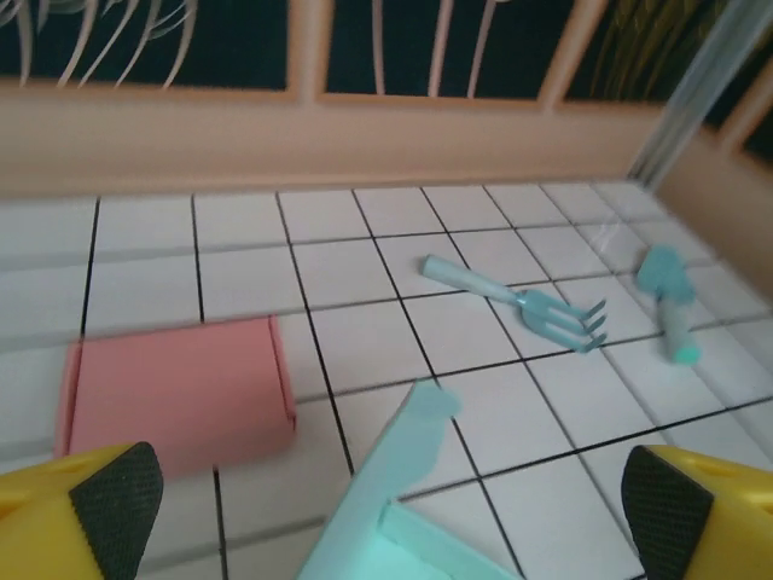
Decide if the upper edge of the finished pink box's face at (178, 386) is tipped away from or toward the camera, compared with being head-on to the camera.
Away from the camera.
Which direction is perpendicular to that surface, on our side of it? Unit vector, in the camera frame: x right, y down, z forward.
[0.17, -0.68, -0.71]
